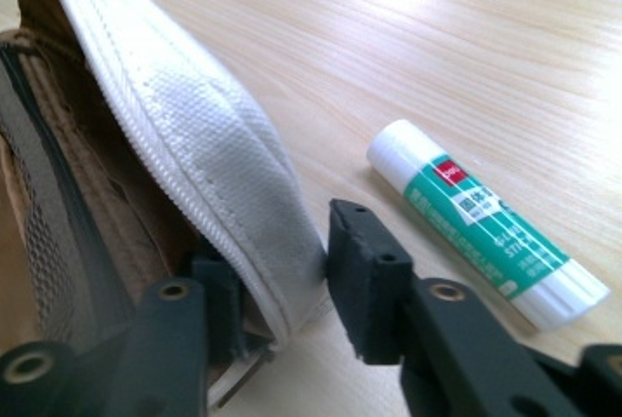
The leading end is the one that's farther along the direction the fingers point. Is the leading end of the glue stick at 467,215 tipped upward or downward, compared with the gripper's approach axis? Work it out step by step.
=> Ends: left 377,135; right 581,315
Axis, right to left (right, down, forward): x=-0.60, y=-0.70, z=0.40
Fingers: x=-0.15, y=-0.31, z=0.94
Result: Up.
